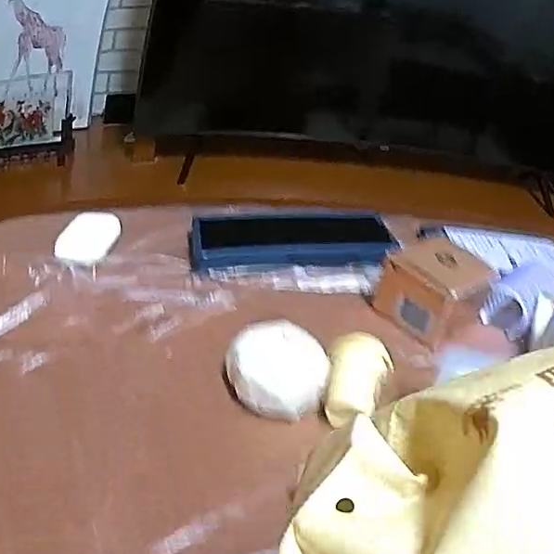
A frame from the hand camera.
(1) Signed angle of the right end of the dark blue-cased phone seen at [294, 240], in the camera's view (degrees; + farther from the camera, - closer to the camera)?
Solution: 13
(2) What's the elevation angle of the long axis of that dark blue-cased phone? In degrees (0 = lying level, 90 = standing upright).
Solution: 1 degree
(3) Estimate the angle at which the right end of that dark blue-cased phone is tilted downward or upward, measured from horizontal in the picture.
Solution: 1 degree up
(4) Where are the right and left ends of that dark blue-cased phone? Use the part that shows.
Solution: [399, 241] and [189, 243]
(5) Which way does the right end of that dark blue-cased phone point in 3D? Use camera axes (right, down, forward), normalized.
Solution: [0.98, -0.01, 0.19]
